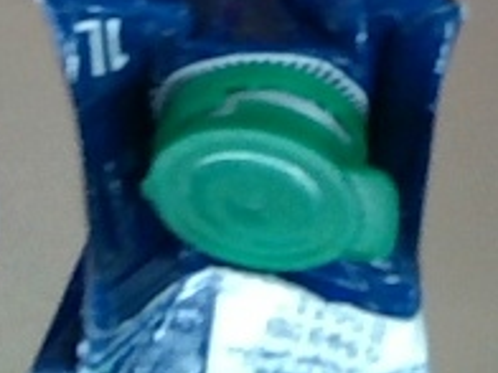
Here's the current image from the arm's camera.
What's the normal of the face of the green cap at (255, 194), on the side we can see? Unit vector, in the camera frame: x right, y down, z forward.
x=-0.18, y=0.76, z=-0.63

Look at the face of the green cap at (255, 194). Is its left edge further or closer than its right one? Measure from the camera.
Further.

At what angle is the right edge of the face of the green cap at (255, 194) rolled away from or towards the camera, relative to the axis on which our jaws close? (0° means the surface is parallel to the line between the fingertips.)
Towards by 7 degrees.

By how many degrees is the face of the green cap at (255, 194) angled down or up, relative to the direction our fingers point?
Down by 21 degrees.

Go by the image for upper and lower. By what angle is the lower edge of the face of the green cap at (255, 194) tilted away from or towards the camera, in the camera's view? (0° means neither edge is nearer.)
Away by 51 degrees.

